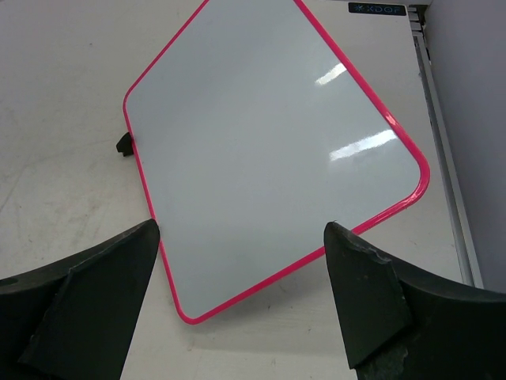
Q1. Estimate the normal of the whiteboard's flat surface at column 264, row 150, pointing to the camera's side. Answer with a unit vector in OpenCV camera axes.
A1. x=-0.57, y=-0.17, z=-0.81

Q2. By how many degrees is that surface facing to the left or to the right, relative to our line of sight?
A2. 34 deg to the left

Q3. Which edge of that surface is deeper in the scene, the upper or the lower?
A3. the upper edge

